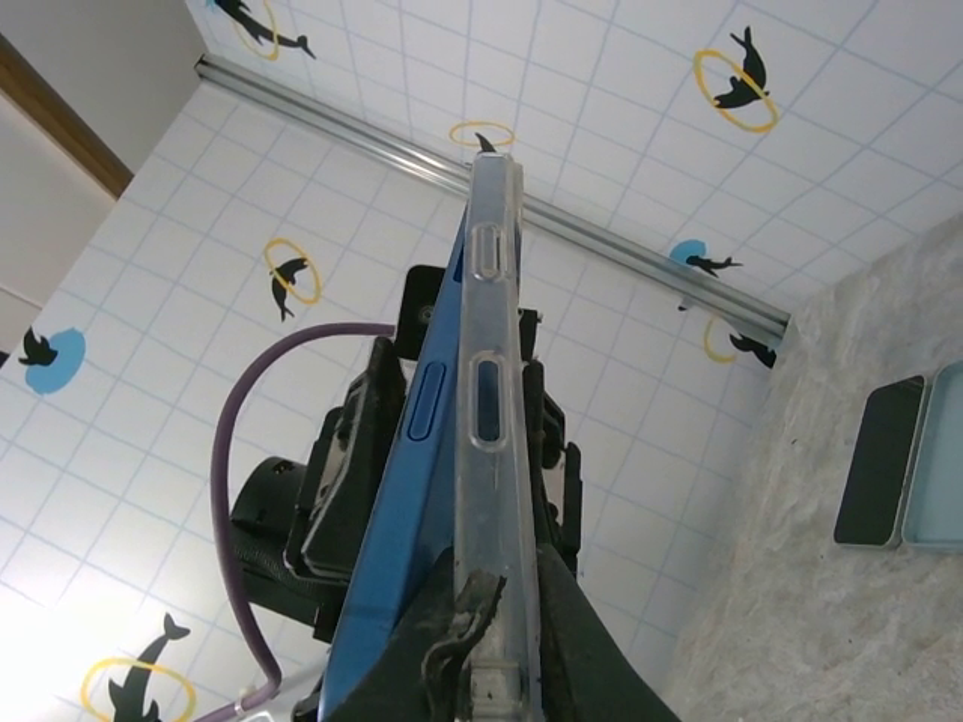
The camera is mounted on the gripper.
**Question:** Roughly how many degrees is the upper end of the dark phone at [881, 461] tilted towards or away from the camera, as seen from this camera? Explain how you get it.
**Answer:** Ends: upper [901, 373]; lower [860, 550]
Axis, lower to upper (right, down, forward): x=0.41, y=-0.87, z=0.28
Result: 20° away from the camera

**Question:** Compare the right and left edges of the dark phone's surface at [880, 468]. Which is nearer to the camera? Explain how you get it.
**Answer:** Normal (right, down, forward): x=-0.91, y=-0.41, z=0.05
Result: the right edge

